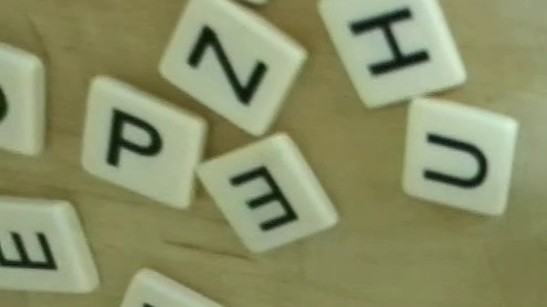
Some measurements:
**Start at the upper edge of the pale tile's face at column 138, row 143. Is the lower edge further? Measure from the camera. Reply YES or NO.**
YES

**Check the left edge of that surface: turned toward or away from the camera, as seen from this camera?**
Away

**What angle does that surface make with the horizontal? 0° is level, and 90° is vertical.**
1°

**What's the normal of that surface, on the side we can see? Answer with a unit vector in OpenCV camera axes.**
(-0.42, 0.32, -0.85)

